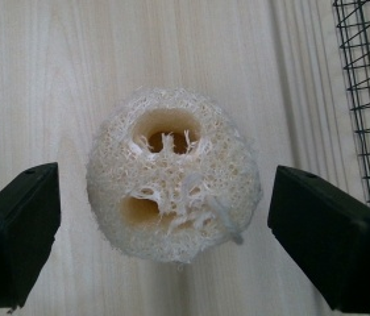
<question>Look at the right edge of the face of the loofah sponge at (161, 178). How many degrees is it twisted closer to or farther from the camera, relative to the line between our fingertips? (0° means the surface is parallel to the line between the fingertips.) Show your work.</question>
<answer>Normal (right, down, forward): [-0.11, -0.19, -0.98]
Line between the fingertips: [0.98, 0.01, 0.17]
Result: closer to the camera by 16 deg</answer>
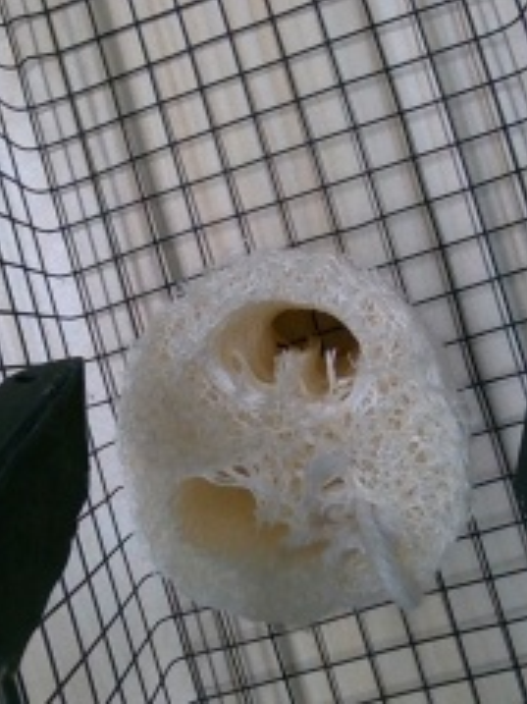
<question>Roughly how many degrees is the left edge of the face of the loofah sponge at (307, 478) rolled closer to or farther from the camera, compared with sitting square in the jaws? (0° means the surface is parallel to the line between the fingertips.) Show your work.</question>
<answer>Normal (right, down, forward): [-0.13, -0.04, -0.99]
Line between the fingertips: [1.00, 0.01, 0.04]
Result: farther from the camera by 10 deg</answer>
